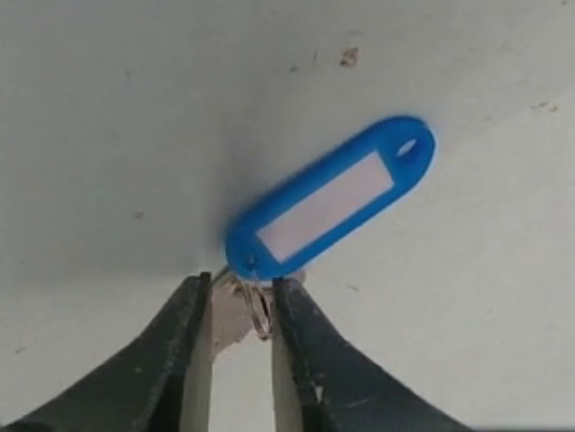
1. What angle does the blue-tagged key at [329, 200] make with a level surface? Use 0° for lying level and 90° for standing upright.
2 degrees
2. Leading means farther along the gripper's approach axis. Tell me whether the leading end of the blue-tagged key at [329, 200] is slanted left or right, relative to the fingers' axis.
right
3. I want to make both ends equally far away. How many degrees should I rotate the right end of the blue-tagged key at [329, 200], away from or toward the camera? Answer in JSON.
{"turn": "none", "degrees": 0}
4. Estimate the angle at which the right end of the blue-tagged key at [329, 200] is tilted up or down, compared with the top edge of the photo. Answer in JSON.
{"direction": "up", "degrees": 35}
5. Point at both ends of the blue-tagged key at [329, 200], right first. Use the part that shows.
[430, 130] and [231, 269]
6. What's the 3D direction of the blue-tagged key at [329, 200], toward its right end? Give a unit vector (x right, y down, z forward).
x=0.82, y=-0.58, z=-0.05
